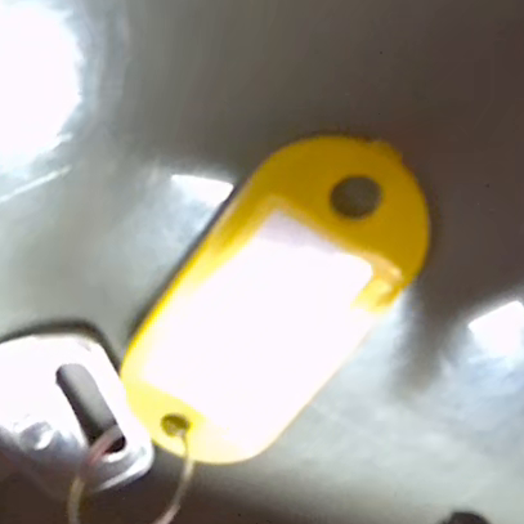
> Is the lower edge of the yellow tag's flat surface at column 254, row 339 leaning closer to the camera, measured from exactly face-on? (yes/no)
no
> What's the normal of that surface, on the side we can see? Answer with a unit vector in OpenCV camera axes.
(-0.09, 0.54, -0.84)
